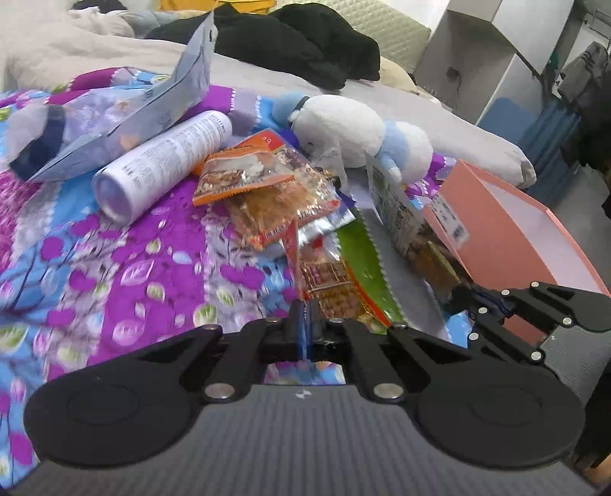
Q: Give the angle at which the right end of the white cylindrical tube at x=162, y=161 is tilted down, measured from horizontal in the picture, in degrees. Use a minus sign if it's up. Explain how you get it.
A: Ends: right x=228, y=117; left x=102, y=211
Result: -37
